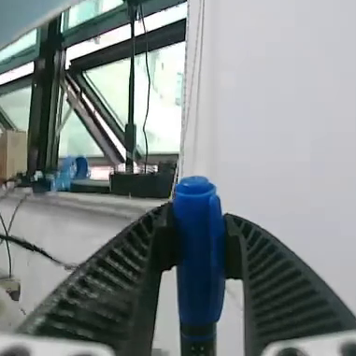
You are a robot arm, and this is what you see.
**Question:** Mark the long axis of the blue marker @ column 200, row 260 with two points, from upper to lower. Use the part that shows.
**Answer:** column 201, row 177 and column 200, row 354

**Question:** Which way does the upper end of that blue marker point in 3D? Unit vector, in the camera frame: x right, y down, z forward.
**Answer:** [-0.02, -0.93, -0.36]

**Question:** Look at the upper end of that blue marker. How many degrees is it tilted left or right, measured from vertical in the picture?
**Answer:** 0°

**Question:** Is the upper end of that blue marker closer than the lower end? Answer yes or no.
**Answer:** yes

